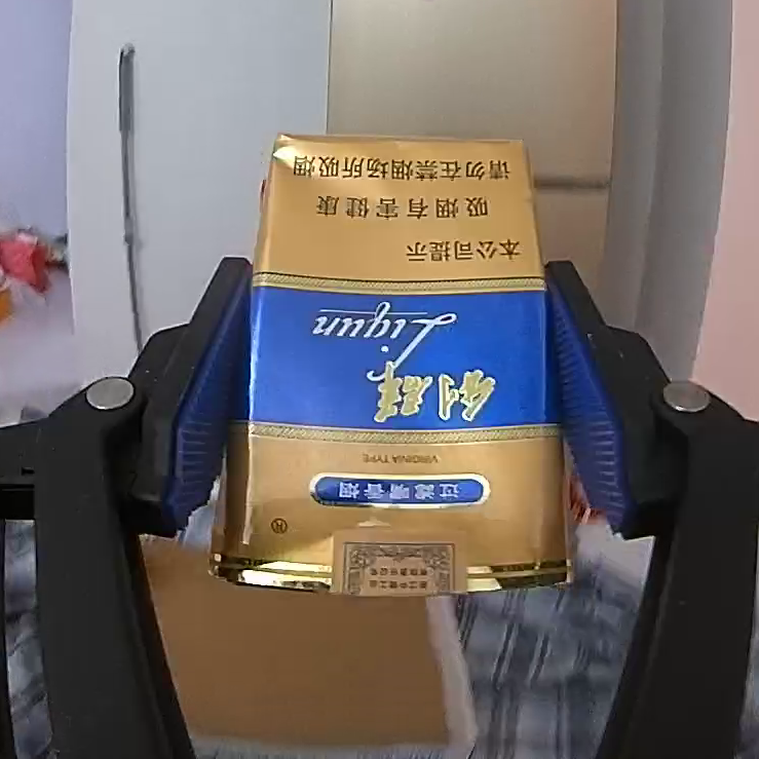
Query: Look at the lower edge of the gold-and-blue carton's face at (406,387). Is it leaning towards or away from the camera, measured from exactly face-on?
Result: Towards the camera.
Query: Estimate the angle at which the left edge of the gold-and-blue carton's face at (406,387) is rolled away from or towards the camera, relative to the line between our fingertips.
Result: 0 degrees.
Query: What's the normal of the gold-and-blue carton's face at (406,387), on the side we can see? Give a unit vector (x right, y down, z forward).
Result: (-0.01, -0.28, -0.96)
